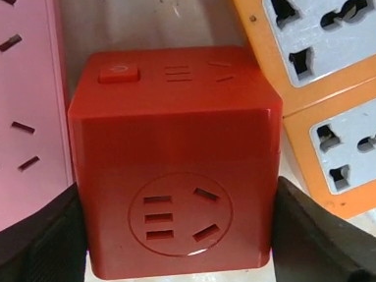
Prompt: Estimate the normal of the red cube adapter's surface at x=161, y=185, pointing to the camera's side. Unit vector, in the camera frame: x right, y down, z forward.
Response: [0.07, 0.44, -0.89]

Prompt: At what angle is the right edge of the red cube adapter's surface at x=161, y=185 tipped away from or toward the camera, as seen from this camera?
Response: 1 deg away.

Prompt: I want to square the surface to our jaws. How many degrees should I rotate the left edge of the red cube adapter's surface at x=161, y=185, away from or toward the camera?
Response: Turn it 4 deg away from the camera.

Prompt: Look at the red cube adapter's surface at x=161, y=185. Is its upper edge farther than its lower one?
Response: No.

